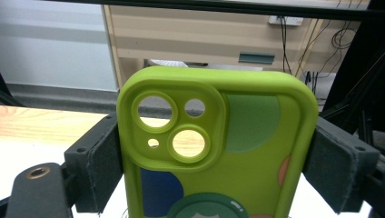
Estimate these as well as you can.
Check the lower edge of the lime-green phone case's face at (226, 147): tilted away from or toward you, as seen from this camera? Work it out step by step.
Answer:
Normal (right, down, forward): x=-0.05, y=0.34, z=-0.94
Result: away
